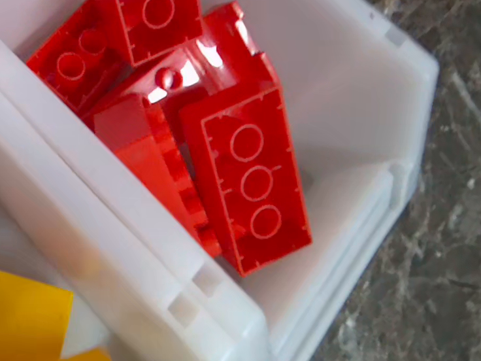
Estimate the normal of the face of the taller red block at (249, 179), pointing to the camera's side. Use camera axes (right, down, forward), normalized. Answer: (0.49, 0.31, -0.81)
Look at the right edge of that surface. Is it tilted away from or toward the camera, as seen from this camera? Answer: Away
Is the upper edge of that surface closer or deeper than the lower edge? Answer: Closer
